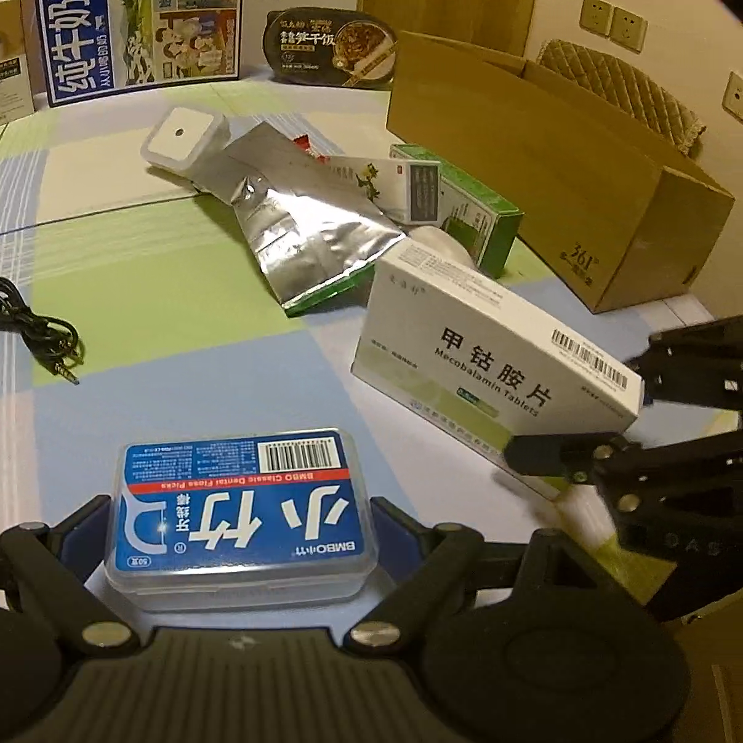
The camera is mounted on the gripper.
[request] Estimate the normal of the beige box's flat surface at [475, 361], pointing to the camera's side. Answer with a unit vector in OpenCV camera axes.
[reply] [-0.52, 0.55, -0.66]
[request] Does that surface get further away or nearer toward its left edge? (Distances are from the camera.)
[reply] Further away.
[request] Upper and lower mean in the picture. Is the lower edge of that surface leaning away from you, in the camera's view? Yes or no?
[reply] Yes.
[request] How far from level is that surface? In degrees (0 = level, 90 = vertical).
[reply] 90 deg.
